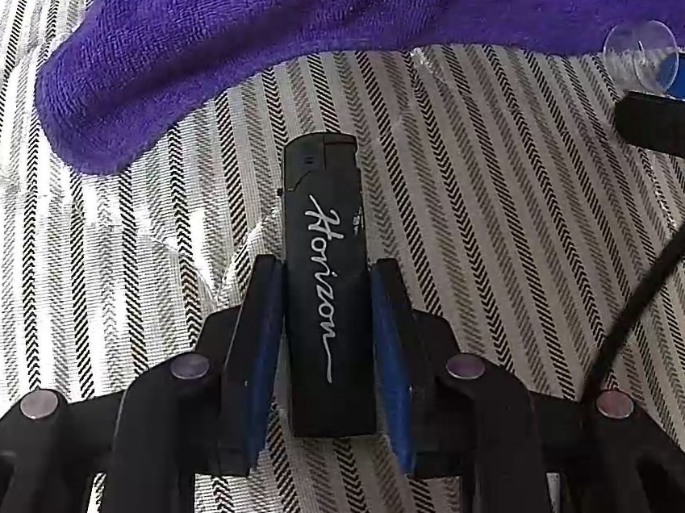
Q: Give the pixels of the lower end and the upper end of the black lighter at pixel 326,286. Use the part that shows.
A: 334,437 and 319,133
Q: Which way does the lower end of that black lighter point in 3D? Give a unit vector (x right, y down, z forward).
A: [0.06, 0.98, -0.18]
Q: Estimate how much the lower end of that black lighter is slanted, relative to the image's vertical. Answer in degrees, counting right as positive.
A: 3
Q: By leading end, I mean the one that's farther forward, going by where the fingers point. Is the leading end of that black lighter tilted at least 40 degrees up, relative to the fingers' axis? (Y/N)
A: Y
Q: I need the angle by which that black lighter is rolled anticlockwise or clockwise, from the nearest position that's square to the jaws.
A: Anticlockwise by 4 degrees.
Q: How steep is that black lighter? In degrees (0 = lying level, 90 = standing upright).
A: 5 degrees.
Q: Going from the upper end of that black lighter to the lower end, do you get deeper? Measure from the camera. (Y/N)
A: N
